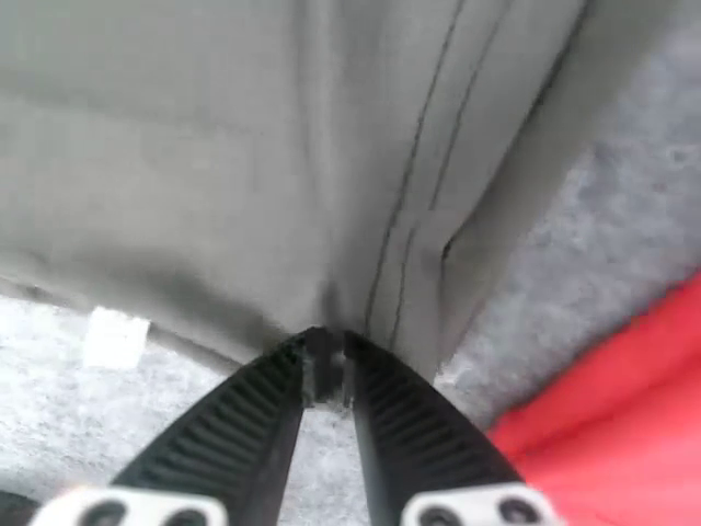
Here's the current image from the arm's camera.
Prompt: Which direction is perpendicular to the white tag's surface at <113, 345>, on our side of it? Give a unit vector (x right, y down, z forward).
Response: [-0.20, 0.63, -0.76]

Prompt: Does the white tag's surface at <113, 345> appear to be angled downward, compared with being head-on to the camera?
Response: yes

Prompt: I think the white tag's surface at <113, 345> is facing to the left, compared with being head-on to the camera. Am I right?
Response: yes

